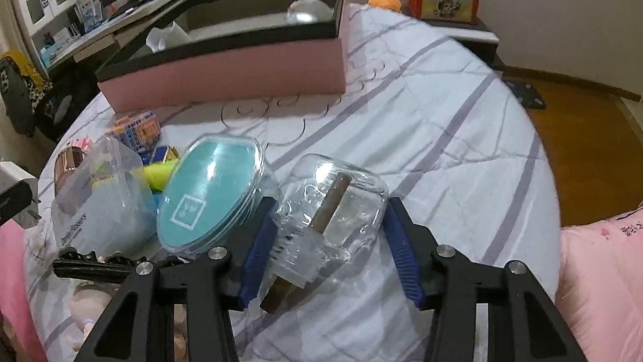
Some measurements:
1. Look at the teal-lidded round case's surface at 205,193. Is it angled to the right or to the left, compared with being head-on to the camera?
left
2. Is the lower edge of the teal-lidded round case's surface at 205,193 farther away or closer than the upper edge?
closer
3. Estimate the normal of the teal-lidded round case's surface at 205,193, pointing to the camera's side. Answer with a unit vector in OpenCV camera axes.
x=-0.14, y=-0.55, z=-0.83
